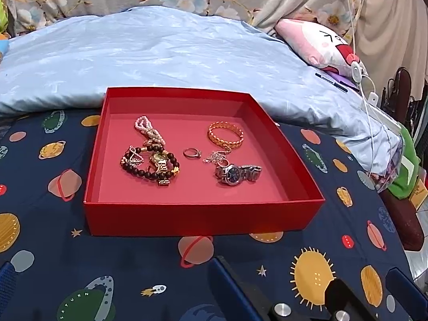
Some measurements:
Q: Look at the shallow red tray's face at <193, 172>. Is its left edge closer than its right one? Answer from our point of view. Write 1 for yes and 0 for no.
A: 1
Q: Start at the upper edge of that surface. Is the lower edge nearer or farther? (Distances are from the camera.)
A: Nearer.
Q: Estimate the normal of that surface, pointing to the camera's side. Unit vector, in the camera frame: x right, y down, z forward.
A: (0.22, -0.76, -0.61)
